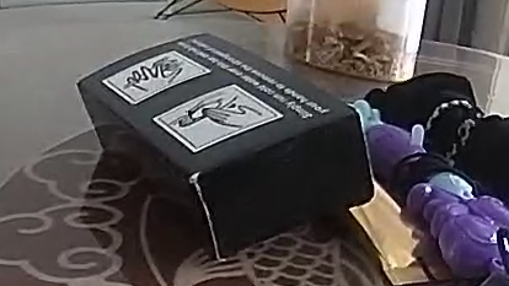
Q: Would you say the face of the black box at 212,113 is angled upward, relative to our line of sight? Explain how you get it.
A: Normal (right, down, forward): (-0.19, -0.84, -0.51)
Result: Yes.
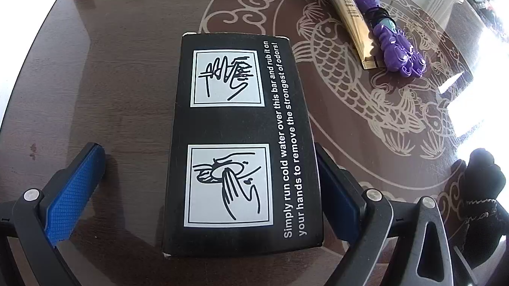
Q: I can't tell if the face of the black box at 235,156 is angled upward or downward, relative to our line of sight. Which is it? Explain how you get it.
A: Normal (right, down, forward): (0.18, -0.36, -0.91)
Result: Up.
